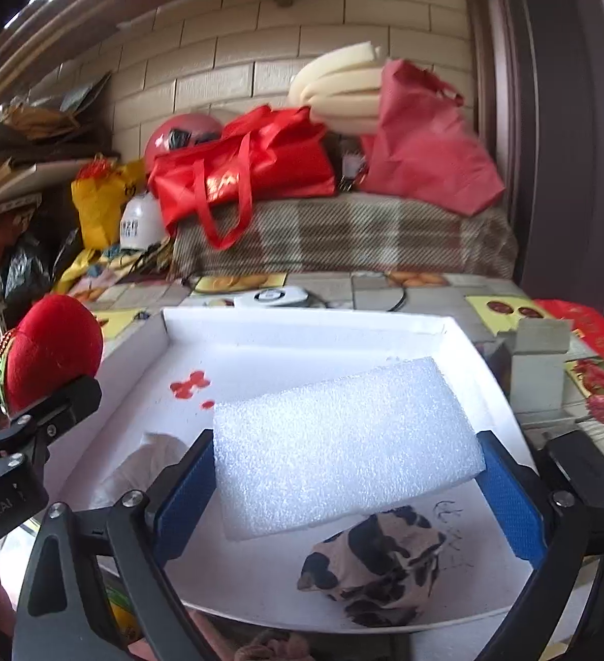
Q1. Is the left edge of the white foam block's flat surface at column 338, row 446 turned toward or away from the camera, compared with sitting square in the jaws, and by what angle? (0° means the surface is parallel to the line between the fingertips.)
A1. 0 degrees

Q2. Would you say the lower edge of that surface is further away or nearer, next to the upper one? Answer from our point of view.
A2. nearer

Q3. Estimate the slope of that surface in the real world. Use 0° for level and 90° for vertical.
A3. 21 degrees

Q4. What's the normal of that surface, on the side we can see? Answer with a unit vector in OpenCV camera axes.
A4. [-0.11, -0.64, -0.76]

